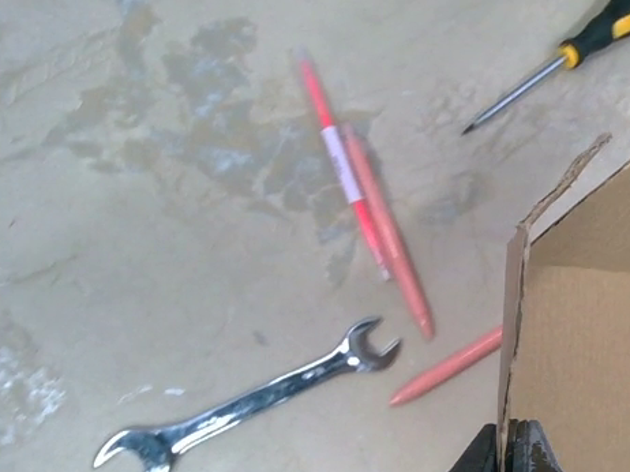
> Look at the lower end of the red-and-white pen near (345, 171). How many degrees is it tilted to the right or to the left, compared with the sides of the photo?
21 degrees right
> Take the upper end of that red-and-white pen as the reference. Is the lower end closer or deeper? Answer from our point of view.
Closer
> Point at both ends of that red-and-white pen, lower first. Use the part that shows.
(387, 279) and (298, 50)
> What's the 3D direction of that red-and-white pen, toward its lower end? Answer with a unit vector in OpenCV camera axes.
x=0.33, y=0.92, z=-0.21
